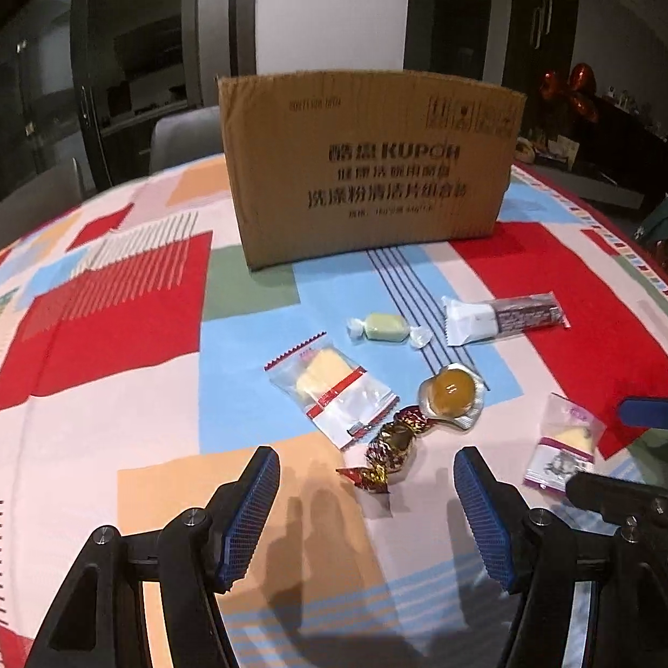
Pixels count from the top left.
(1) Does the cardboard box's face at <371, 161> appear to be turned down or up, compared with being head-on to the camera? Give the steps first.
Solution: Normal (right, down, forward): [0.26, 0.71, -0.65]
Result: down
